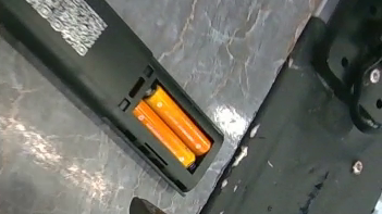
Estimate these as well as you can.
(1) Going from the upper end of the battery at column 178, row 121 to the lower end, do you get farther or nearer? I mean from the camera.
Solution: farther
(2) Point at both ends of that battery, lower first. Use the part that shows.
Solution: column 207, row 152 and column 150, row 91
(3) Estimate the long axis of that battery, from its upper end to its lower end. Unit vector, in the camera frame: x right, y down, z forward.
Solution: [0.58, 0.66, 0.48]
